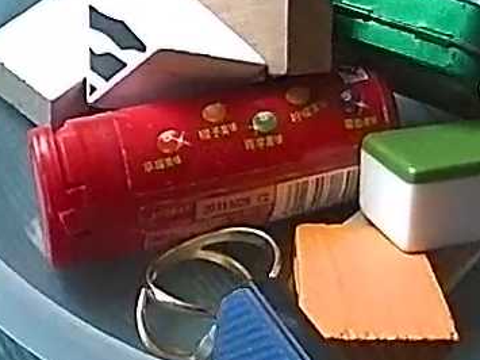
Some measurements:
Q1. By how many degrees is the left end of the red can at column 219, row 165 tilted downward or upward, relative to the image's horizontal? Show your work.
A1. Ends: left column 37, row 204; right column 398, row 118
Result: down by 13 degrees

